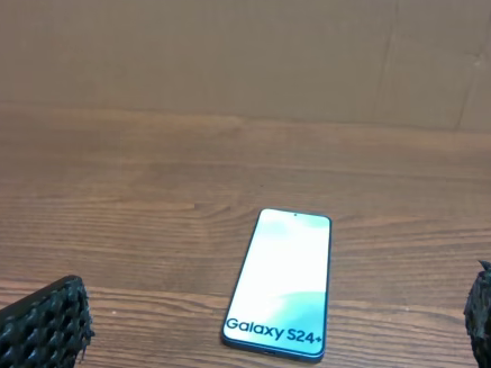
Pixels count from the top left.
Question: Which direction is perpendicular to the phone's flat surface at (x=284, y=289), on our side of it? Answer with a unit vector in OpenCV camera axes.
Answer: (0.00, -0.83, -0.56)

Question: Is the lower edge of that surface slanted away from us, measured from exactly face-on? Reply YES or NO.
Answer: NO

